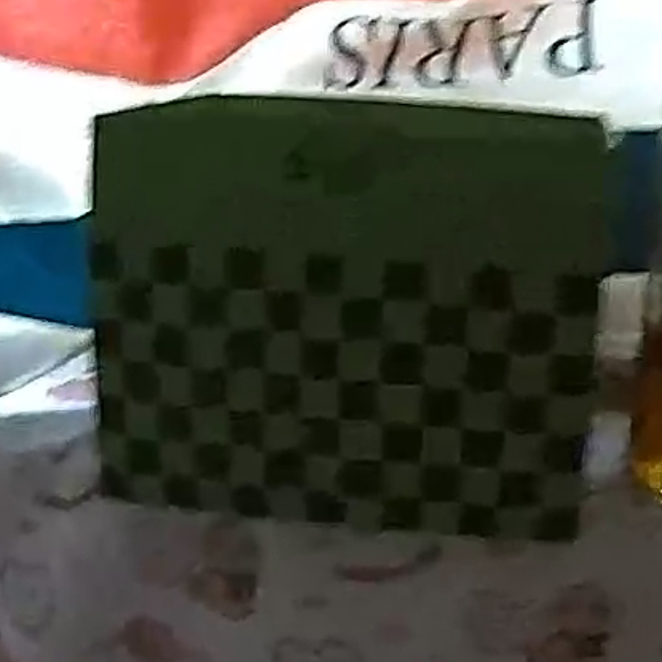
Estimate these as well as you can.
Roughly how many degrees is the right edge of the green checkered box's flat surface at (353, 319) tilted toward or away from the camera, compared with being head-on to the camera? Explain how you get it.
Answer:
Normal (right, down, forward): [-0.23, 0.28, -0.93]
Result: Toward the camera by 12°.
